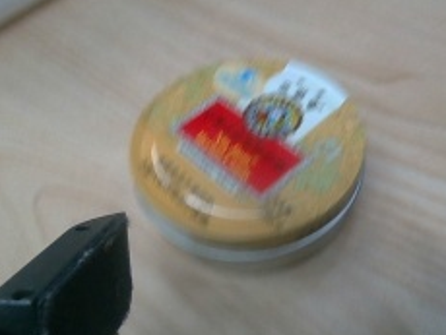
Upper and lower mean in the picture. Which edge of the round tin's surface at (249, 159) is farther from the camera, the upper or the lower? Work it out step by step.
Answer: Normal (right, down, forward): [-0.12, -0.62, -0.78]
Result: Upper
